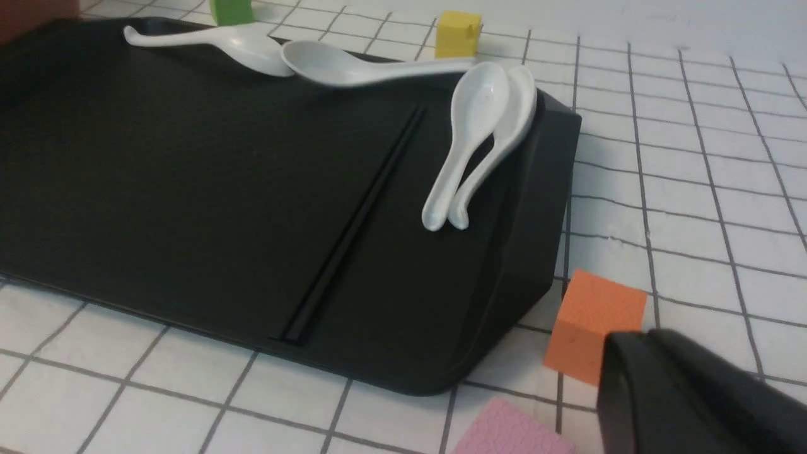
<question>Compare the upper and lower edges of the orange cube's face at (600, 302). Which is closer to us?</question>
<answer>the lower edge</answer>
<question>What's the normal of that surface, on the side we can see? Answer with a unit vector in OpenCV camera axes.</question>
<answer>[-0.06, -0.70, -0.71]</answer>
